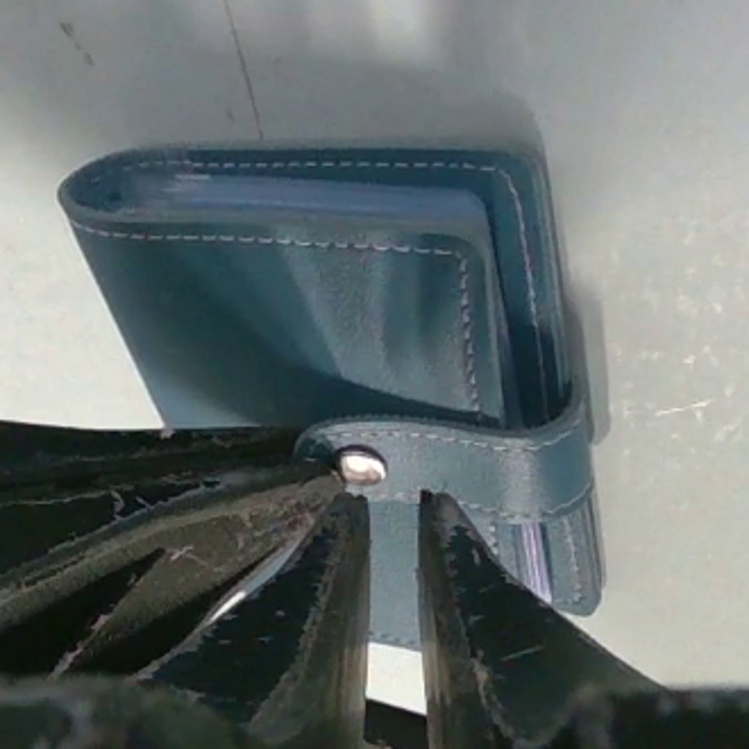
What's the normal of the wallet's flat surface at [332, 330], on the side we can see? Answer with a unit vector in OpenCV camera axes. (-0.35, 0.62, -0.70)
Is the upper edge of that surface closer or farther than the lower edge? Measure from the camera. Closer
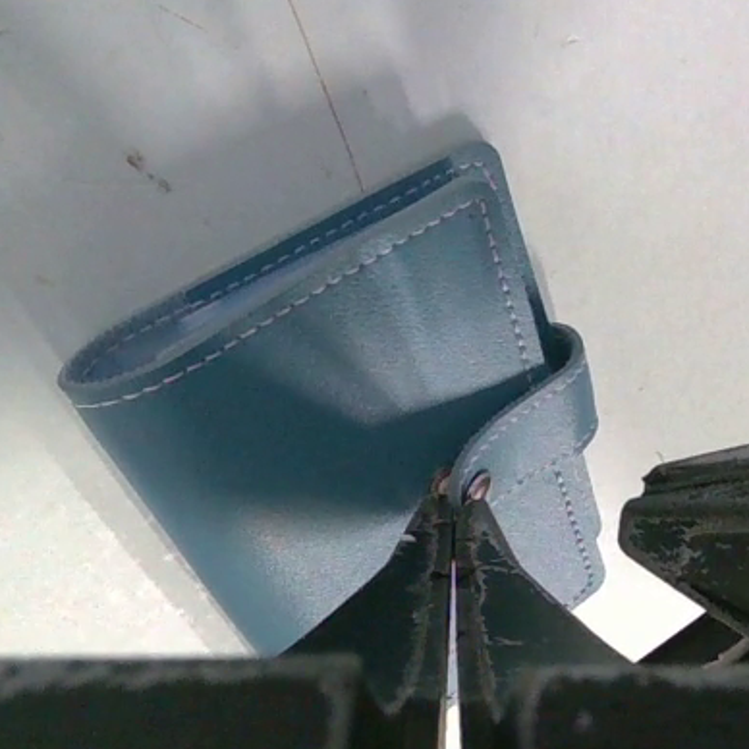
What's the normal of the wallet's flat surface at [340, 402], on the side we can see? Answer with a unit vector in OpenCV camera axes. (0.40, 0.37, -0.84)
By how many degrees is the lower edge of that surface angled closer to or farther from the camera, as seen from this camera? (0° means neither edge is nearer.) Farther from the camera by 25°
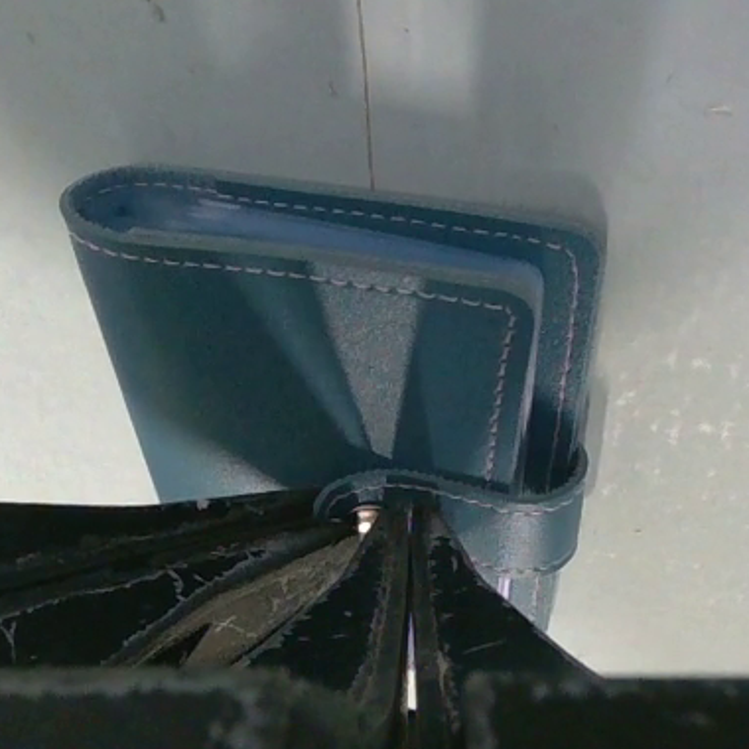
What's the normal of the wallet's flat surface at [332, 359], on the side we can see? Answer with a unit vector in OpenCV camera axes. (-0.25, 0.59, -0.76)
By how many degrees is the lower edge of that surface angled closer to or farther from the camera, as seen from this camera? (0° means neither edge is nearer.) Farther from the camera by 37°
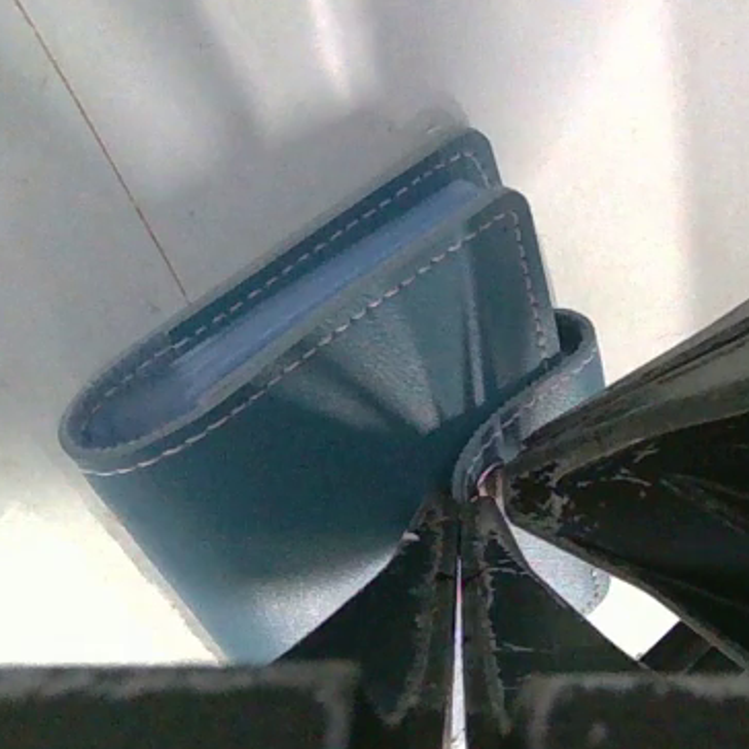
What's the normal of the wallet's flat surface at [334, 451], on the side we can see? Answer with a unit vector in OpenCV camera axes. (0.53, 0.37, -0.76)
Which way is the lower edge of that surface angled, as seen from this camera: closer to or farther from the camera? Farther from the camera
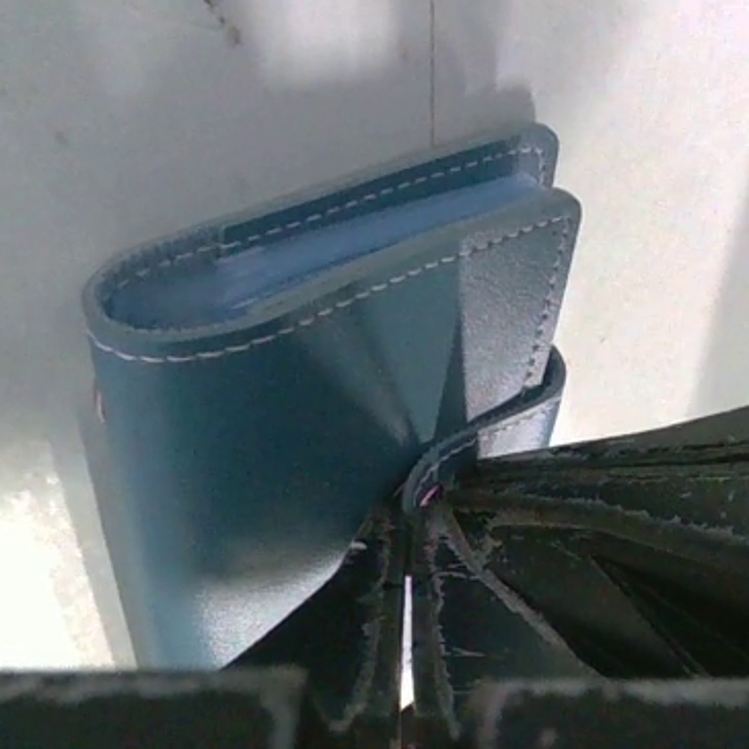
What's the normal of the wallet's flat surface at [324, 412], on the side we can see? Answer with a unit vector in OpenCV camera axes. (0.59, 0.54, -0.60)
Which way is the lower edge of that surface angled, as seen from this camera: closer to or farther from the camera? Farther from the camera
